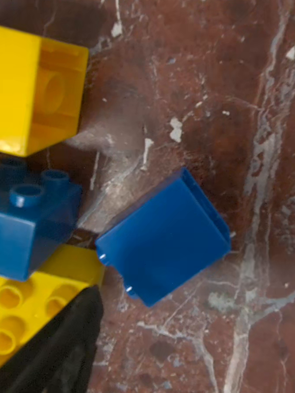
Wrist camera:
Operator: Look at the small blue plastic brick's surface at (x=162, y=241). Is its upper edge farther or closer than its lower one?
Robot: Closer.
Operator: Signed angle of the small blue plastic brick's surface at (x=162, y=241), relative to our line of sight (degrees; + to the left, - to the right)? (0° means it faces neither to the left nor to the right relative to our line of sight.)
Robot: 10
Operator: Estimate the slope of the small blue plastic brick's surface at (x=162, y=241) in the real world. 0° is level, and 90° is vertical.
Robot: 1°.
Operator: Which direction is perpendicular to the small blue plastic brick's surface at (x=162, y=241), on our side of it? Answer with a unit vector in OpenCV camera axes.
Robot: [-0.21, 0.38, -0.90]
